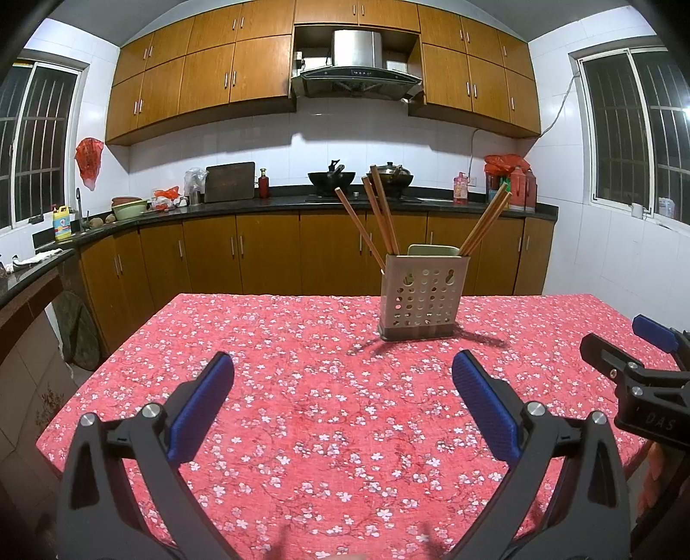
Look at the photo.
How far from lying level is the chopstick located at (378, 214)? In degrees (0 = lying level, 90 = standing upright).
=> 62 degrees
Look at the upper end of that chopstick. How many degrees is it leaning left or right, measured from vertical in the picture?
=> 20 degrees left
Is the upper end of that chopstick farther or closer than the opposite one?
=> closer
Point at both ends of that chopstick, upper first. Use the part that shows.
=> (363, 175) and (391, 253)
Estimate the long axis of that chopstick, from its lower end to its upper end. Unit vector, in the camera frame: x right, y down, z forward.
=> x=-0.36, y=-0.74, z=-0.56
